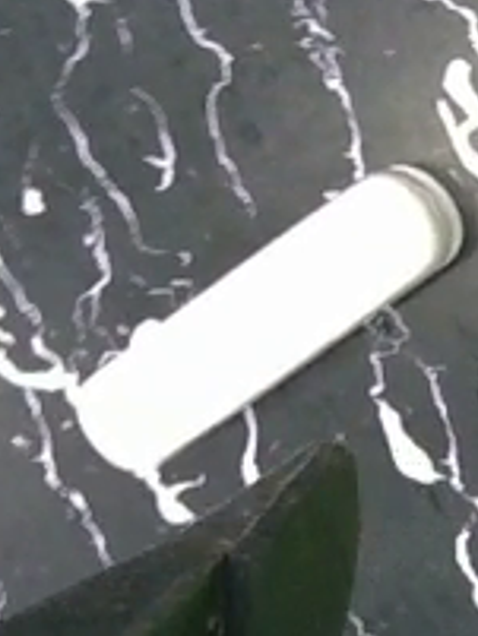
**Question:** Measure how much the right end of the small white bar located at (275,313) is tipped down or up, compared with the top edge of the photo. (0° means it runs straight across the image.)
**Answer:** 37° up

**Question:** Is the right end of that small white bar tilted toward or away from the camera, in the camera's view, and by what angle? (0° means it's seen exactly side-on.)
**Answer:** 20° toward the camera

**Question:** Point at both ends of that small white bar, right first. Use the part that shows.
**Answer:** (443,187) and (97,446)

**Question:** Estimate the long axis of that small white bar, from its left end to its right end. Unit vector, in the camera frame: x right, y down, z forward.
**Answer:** x=0.74, y=-0.58, z=-0.36

